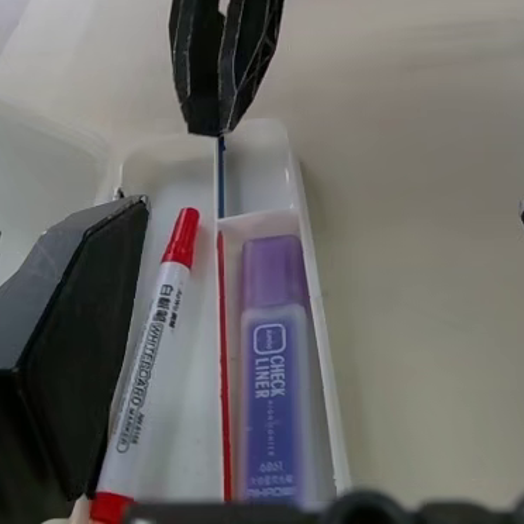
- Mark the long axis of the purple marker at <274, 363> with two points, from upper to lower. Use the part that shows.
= <272, 236> and <277, 506>
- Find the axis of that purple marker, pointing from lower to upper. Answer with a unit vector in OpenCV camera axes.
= [0.00, -0.82, 0.57]
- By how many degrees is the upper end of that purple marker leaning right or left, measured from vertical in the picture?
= Left by 1 degree.
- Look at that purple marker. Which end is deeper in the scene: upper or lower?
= Upper.
